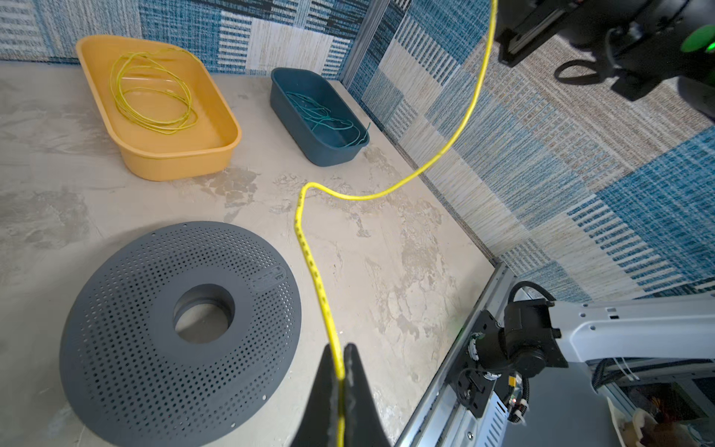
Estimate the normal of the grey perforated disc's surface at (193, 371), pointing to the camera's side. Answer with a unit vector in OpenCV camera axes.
[0.48, -0.54, -0.69]
